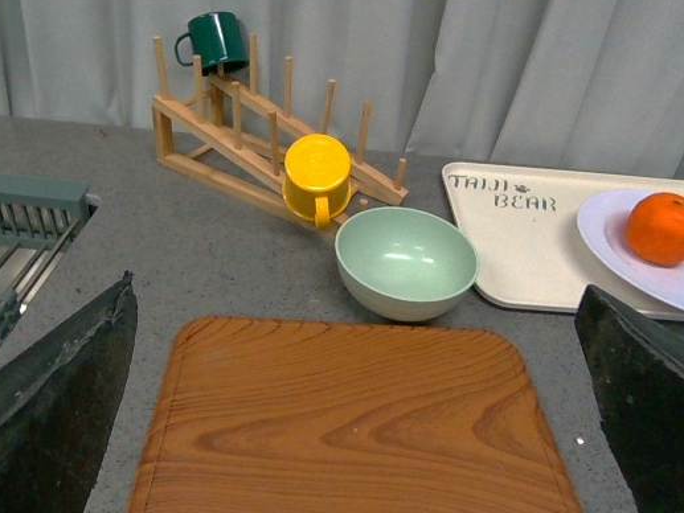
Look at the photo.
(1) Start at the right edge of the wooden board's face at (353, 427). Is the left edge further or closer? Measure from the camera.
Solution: Closer
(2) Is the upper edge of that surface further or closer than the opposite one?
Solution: Further
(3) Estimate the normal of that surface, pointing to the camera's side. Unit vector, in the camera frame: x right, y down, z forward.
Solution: [0.11, -0.76, -0.64]
